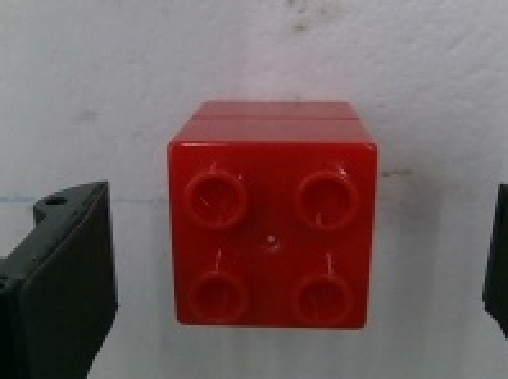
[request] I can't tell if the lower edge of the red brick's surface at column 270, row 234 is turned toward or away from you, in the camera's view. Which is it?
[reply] away
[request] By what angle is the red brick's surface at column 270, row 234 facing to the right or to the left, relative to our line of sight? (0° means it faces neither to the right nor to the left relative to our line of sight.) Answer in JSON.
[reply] {"direction": "left", "degrees": 1}
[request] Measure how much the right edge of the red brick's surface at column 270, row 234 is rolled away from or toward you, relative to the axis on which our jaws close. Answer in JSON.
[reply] {"direction": "toward", "degrees": 4}
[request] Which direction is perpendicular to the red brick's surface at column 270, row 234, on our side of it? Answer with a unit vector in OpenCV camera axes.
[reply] (-0.05, 0.23, -0.97)
